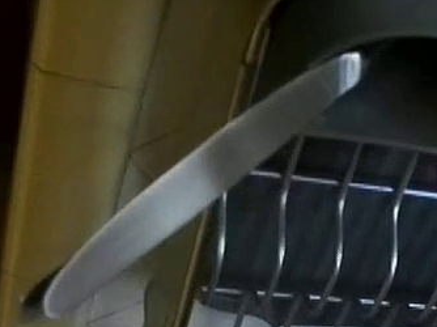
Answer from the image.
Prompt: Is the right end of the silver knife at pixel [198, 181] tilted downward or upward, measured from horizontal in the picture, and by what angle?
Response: 38 degrees upward

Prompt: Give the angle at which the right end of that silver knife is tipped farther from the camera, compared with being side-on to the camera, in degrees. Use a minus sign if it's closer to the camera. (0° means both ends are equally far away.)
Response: 31

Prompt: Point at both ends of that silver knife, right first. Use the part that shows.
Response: [362, 53] and [32, 310]

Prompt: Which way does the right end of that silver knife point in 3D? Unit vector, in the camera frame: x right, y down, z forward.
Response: x=0.67, y=-0.53, z=0.52

